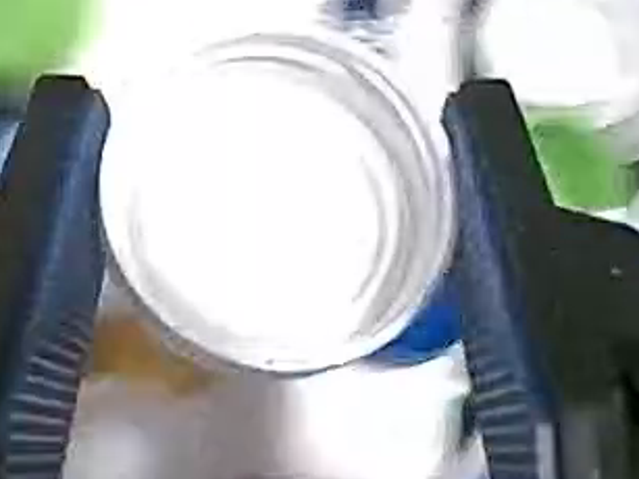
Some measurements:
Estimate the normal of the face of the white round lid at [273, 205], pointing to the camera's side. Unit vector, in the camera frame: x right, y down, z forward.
[0.14, -0.15, -0.98]
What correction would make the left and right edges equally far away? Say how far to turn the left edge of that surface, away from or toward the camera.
turn it away from the camera by 6 degrees
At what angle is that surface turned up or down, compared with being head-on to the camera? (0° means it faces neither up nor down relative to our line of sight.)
up by 10 degrees
